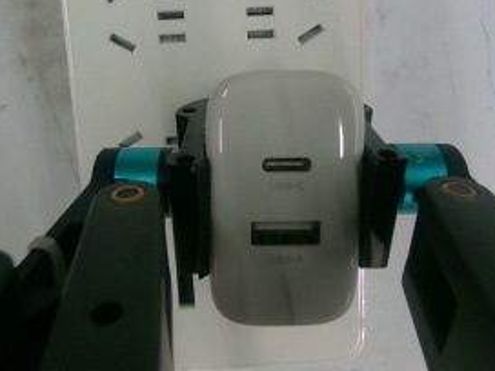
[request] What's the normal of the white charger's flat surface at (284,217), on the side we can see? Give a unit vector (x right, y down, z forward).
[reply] (0.04, 0.22, -0.97)
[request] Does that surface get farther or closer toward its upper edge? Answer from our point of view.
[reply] closer
